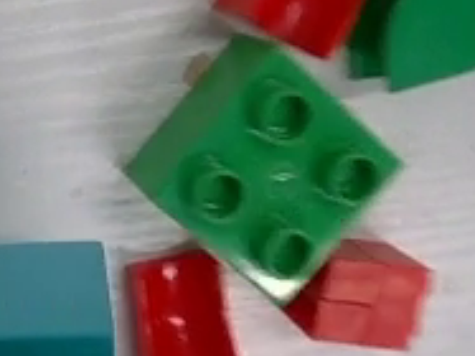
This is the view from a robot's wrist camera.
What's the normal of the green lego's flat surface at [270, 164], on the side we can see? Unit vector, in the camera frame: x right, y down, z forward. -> x=0.32, y=0.20, z=-0.93
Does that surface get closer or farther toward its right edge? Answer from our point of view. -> farther
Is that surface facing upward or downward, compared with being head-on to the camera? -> downward
